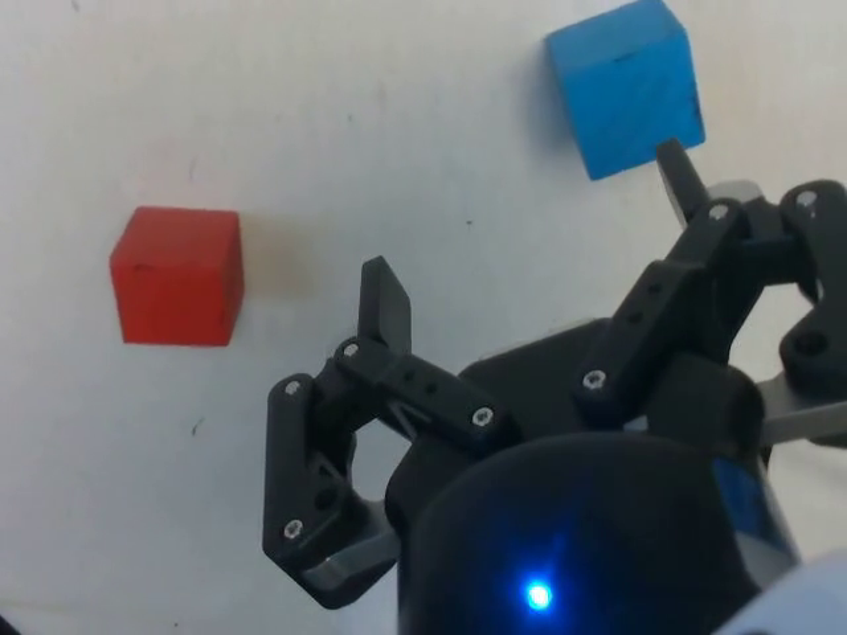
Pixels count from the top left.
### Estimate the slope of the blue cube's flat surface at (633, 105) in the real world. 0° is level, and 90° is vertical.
3 degrees

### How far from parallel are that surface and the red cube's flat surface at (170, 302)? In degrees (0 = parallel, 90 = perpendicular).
3 degrees

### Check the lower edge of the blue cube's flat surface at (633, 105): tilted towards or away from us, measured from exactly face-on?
away

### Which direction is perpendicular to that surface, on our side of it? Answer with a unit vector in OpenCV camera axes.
(0.00, 0.56, -0.83)

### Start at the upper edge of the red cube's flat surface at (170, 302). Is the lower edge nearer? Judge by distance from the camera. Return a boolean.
false

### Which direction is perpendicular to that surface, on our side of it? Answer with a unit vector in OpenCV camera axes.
(0.01, 0.59, -0.80)

